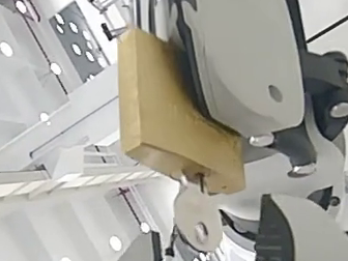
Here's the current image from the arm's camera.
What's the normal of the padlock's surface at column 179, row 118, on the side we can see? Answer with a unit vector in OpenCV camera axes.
x=0.71, y=-0.33, z=-0.62
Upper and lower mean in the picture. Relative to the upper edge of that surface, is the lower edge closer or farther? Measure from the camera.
Closer.
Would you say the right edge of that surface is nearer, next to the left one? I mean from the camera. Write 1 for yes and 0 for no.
0
